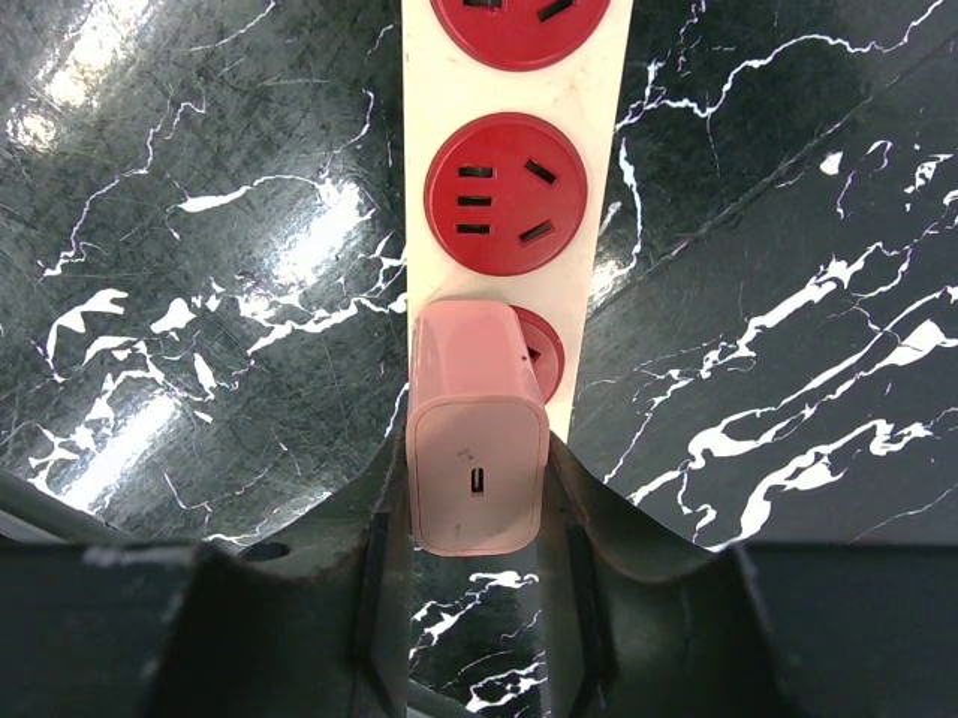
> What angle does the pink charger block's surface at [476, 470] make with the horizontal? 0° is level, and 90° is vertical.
3°
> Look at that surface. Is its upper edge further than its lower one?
nope
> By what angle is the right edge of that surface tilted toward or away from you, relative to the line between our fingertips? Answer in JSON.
{"direction": "away", "degrees": 4}
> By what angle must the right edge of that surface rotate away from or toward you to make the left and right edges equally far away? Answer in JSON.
{"turn": "toward", "degrees": 4}
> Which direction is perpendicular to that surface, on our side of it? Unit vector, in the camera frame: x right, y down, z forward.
(0.06, 0.46, -0.88)
